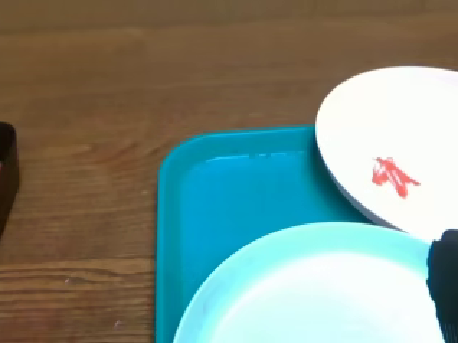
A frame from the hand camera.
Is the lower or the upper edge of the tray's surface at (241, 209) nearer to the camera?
Lower.

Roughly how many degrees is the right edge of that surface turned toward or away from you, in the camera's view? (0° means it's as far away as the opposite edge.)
Away by 1°.

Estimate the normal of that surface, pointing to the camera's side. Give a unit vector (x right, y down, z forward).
(-0.01, -0.75, -0.66)

